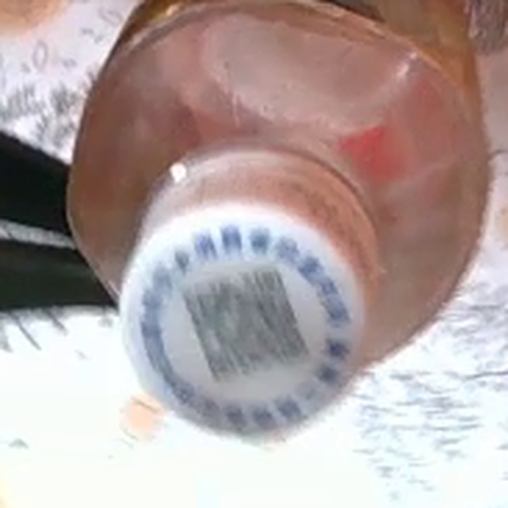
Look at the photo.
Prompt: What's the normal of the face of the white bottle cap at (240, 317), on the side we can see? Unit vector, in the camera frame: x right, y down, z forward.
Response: [-0.07, 0.38, -0.92]

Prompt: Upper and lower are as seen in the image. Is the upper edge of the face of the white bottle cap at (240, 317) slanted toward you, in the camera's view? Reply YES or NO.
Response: YES

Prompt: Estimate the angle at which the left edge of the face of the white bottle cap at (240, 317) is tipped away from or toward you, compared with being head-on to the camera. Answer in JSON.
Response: {"direction": "away", "degrees": 5}

